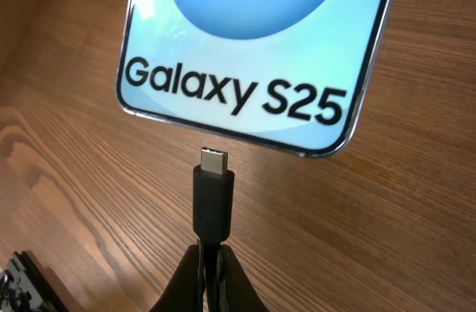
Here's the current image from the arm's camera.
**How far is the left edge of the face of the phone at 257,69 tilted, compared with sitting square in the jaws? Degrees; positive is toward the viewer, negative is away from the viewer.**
-20

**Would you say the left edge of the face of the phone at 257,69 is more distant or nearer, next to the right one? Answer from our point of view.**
more distant

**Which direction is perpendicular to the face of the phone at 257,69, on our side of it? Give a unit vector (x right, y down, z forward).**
(-0.26, 0.00, -0.97)

